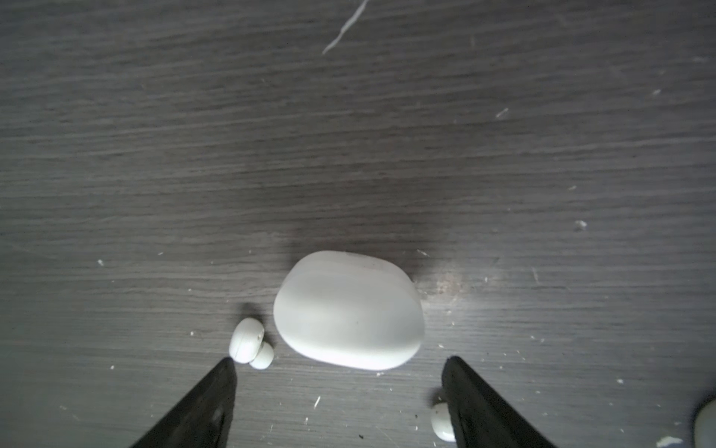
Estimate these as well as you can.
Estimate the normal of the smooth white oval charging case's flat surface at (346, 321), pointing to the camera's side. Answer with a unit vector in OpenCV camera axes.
(0.03, 0.28, -0.96)
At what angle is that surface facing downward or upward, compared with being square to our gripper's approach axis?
Up by 10°
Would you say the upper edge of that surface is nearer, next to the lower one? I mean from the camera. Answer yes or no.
Yes
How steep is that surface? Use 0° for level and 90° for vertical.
6°
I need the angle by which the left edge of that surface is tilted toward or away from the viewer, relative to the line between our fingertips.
Away by 2°
